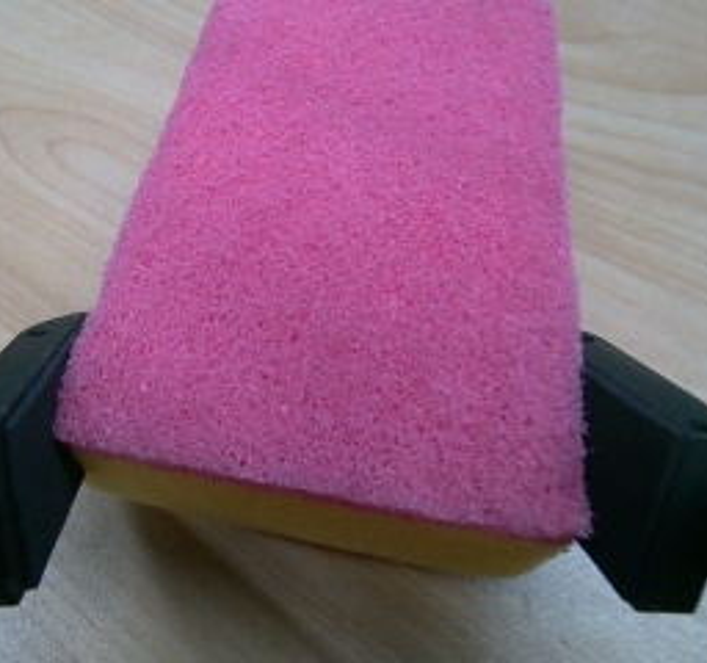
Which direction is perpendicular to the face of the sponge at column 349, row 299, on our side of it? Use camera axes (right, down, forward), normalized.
x=0.12, y=-0.46, z=-0.88
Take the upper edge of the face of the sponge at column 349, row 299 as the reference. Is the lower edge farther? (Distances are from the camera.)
No.
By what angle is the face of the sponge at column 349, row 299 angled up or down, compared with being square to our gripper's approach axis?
Up by 45 degrees.
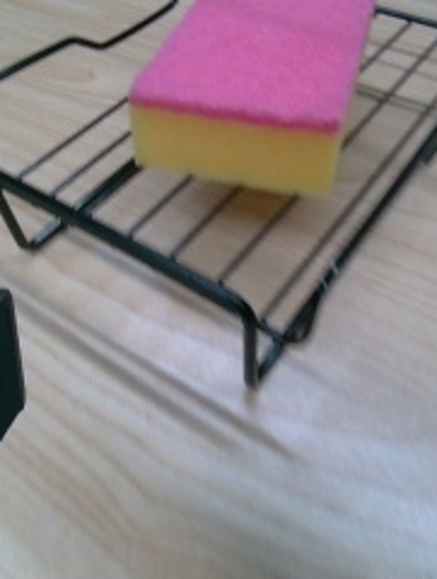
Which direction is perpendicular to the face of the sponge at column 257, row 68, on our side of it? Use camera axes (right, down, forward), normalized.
x=-0.05, y=-0.60, z=-0.80
